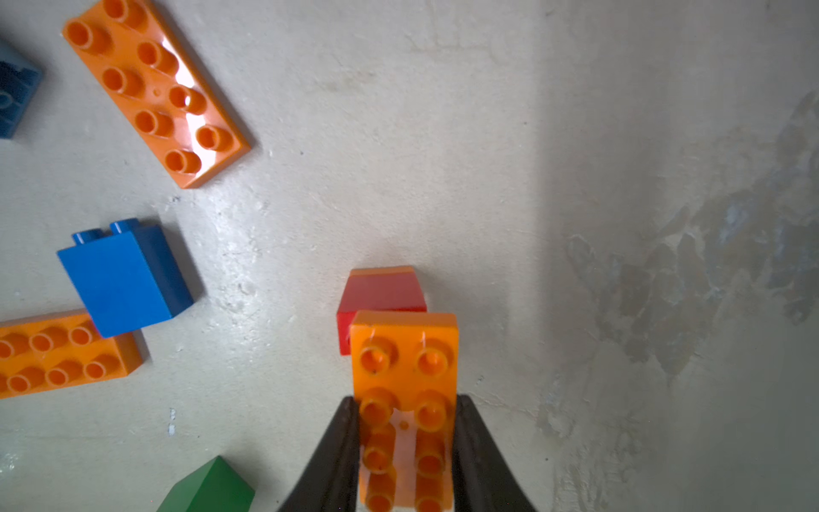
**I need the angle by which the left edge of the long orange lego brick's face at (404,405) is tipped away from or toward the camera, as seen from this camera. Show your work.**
Normal (right, down, forward): [-0.01, 0.14, -0.99]
Result: 2° away

